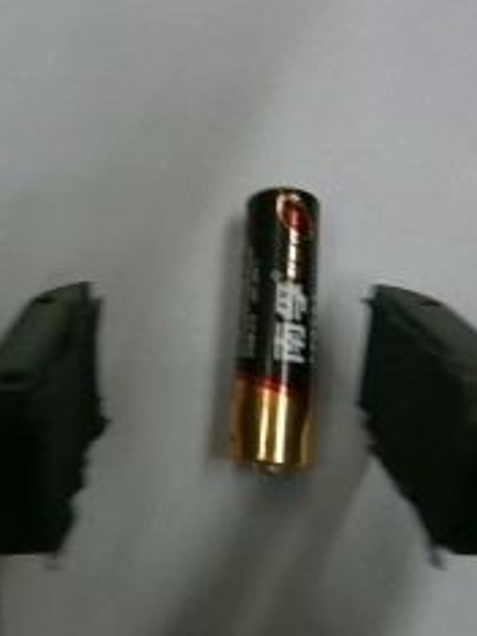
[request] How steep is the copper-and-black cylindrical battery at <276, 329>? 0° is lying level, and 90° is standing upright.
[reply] 3 deg
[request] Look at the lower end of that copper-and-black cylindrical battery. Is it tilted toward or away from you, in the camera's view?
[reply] toward me
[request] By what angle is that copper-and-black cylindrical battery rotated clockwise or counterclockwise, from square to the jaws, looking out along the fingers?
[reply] clockwise by 6 deg
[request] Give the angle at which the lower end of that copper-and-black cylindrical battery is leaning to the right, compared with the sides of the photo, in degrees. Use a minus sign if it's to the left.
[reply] -4
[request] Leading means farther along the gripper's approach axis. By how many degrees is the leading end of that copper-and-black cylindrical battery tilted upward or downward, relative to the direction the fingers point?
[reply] upward by 61 deg
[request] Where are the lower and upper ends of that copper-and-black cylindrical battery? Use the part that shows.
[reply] <267, 472> and <285, 188>
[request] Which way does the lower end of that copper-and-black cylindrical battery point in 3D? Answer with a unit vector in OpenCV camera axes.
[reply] (-0.07, 0.98, -0.17)
